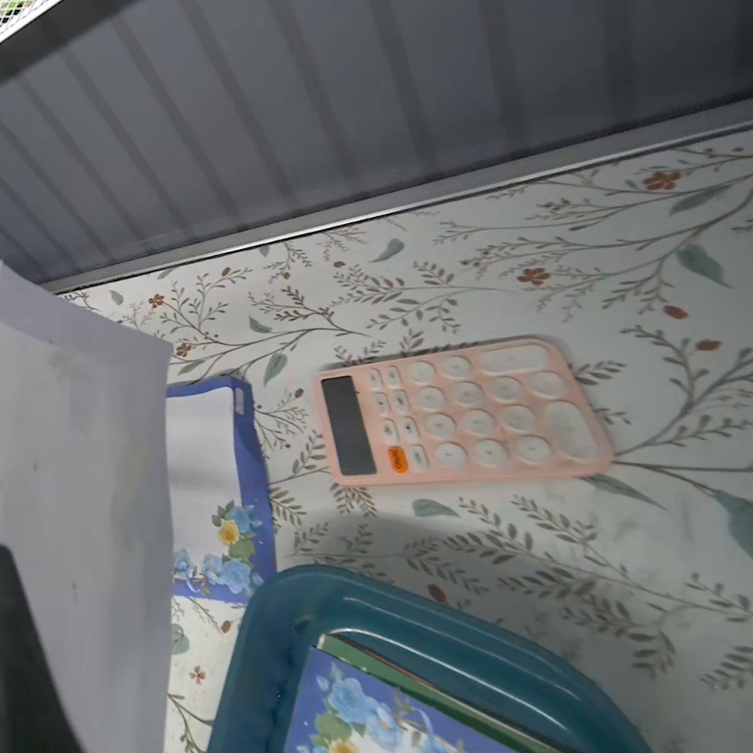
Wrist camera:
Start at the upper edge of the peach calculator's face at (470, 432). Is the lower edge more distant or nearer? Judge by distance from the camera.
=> nearer
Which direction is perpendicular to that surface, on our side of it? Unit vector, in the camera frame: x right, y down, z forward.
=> x=-0.14, y=-0.47, z=-0.87
